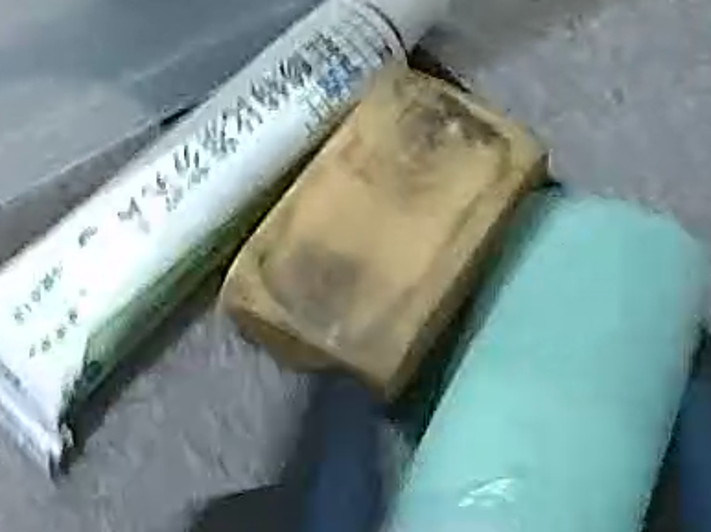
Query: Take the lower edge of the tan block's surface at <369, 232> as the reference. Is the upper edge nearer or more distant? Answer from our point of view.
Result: more distant
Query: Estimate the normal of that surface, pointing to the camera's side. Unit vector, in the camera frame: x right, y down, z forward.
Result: x=-0.03, y=-0.49, z=-0.87
